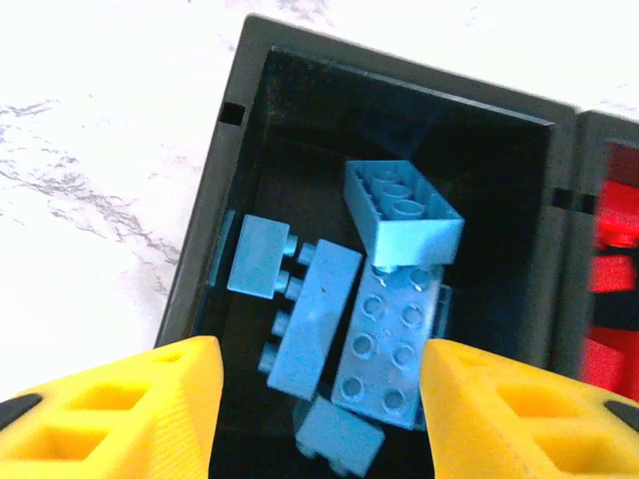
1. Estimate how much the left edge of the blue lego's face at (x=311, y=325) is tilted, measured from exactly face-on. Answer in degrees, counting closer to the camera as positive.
4
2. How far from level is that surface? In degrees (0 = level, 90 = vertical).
1°
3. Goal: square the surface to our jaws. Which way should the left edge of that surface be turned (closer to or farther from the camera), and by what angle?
Turn it farther from the camera by 6°
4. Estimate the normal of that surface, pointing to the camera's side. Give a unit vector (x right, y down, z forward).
x=0.09, y=-0.11, z=-0.99
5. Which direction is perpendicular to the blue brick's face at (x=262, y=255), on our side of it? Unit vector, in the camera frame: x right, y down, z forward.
x=0.15, y=-0.09, z=-0.98
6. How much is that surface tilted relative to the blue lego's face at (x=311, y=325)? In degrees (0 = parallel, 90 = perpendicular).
4°
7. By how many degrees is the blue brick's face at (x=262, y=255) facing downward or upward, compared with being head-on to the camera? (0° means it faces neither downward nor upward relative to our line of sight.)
Up by 3°
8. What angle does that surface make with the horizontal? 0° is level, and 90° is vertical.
3°
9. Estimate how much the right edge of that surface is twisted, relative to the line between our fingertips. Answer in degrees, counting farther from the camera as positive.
9
